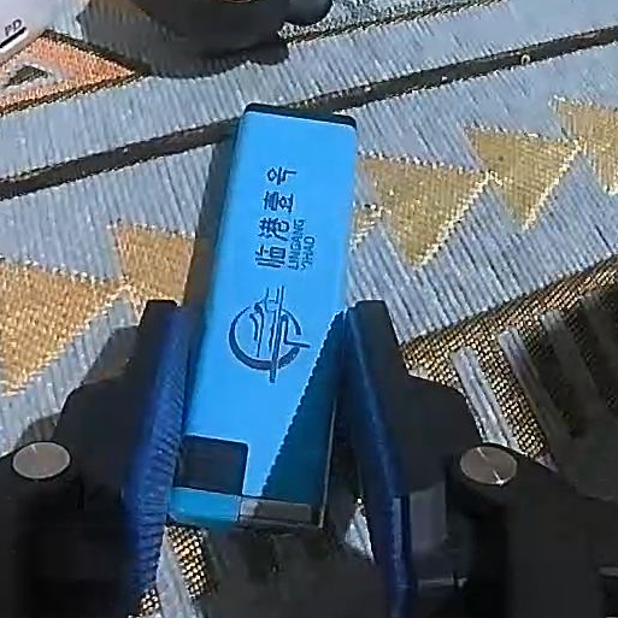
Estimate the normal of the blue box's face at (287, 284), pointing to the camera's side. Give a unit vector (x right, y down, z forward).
(0.17, -0.40, -0.90)
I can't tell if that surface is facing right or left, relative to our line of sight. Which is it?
right
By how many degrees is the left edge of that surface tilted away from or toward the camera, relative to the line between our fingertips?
toward the camera by 6 degrees
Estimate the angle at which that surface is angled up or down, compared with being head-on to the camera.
up by 26 degrees
